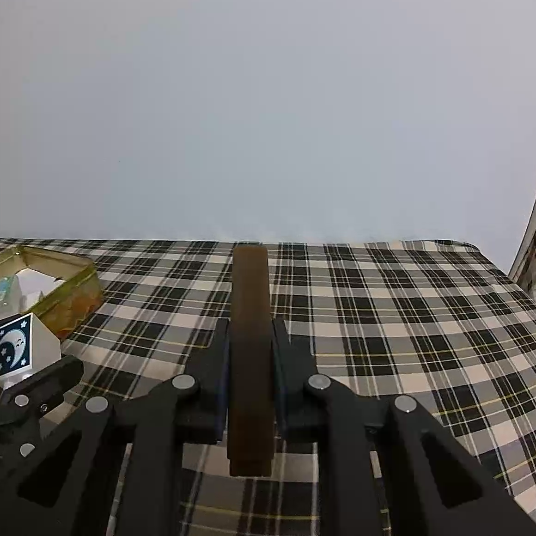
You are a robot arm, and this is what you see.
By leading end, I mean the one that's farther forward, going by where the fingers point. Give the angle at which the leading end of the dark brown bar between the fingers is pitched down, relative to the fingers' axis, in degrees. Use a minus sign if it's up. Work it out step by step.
Ends: upper (251, 245); lower (249, 476)
Axis, lower to upper (right, down, forward): (-0.03, -0.84, 0.54)
Fingers: (-0.07, -0.32, 0.95)
Result: -39

